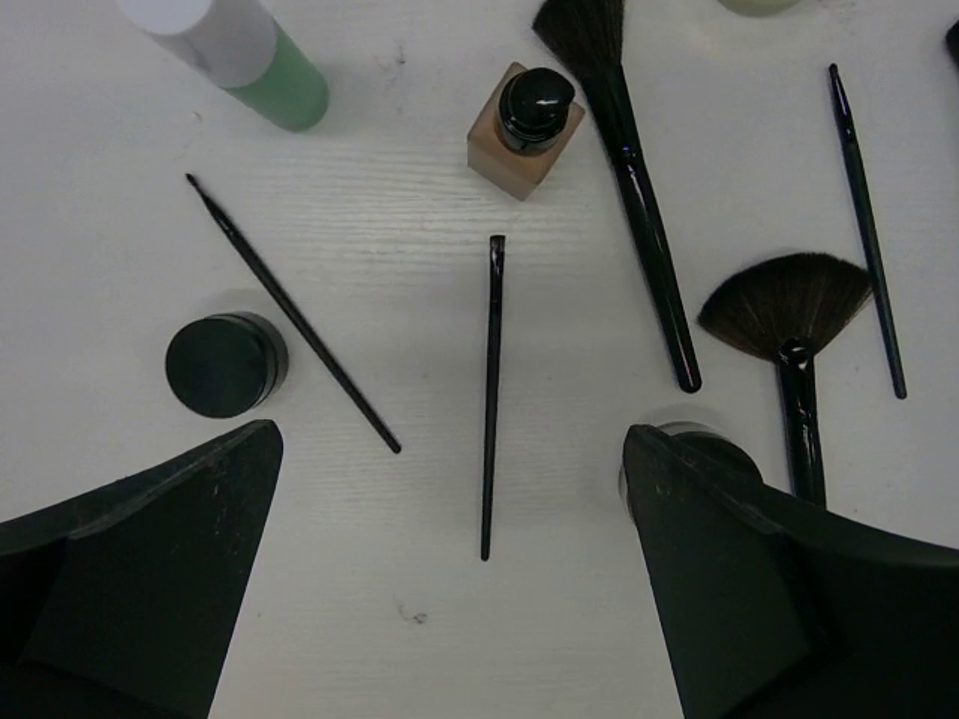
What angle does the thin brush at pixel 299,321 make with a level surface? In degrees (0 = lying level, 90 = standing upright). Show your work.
Ends: lower 399,452; upper 188,174
Axis, upper to lower (right, down, forward): [0.58, 0.80, 0.14]
Up: [0.02, 0.16, -0.99]
Result: 0°.
